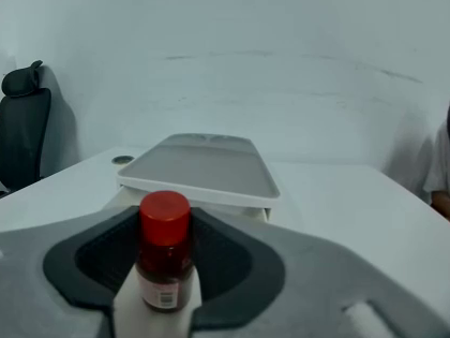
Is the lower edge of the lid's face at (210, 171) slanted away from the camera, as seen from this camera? no
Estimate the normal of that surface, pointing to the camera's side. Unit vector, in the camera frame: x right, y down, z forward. [0.12, -0.89, -0.43]
